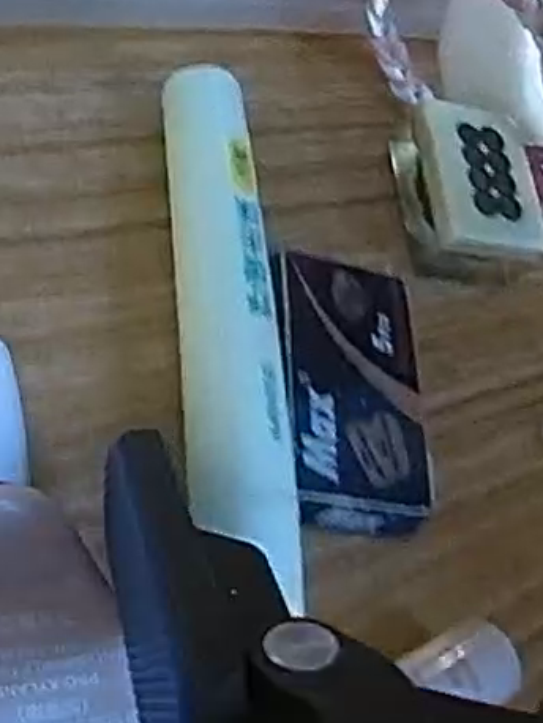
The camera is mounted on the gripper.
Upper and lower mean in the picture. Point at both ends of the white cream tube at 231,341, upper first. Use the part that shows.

197,65 and 252,616

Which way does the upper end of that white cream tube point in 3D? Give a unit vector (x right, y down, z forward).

[-0.11, -0.88, 0.45]

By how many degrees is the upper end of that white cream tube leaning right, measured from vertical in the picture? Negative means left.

-6

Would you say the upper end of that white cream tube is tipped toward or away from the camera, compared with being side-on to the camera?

away from the camera

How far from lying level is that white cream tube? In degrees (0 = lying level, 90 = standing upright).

0°

